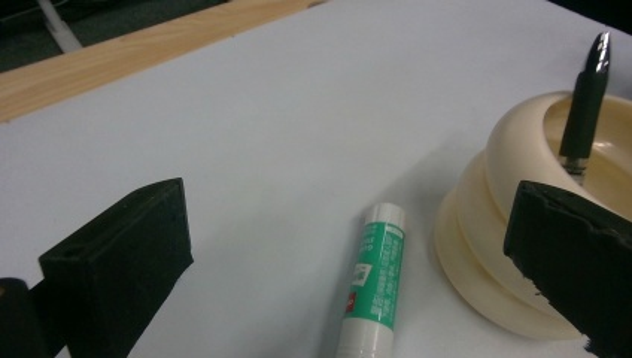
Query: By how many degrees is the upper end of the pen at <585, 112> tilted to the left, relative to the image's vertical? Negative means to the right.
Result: -14
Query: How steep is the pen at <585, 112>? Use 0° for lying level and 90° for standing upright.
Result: 48 degrees
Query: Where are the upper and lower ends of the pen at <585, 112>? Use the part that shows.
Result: <606, 32> and <567, 182>
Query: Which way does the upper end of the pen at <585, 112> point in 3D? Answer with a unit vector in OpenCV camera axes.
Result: [0.09, -0.98, -0.20]
